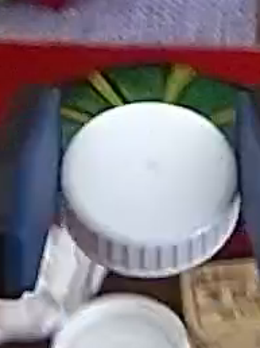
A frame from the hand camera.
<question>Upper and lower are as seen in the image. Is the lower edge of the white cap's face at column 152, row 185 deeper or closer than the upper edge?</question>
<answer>Closer</answer>
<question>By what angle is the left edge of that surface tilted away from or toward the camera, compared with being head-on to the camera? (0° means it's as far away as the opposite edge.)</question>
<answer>Toward by 6 deg</answer>
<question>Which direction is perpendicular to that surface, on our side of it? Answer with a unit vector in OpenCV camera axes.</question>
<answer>x=0.08, y=-0.33, z=-0.94</answer>
